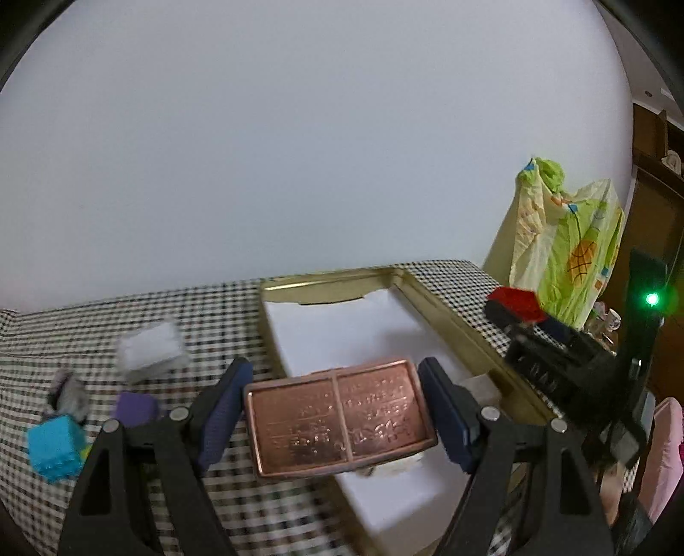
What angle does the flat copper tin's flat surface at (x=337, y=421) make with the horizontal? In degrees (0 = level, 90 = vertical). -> 23°.
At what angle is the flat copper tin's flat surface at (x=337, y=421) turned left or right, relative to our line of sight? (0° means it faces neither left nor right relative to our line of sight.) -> Left by 2°.
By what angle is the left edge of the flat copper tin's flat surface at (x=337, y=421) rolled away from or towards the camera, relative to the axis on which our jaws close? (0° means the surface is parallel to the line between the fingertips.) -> Away from the camera by 3°.
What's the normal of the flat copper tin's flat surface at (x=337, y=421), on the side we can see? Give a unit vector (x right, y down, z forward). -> (-0.01, -0.60, -0.80)
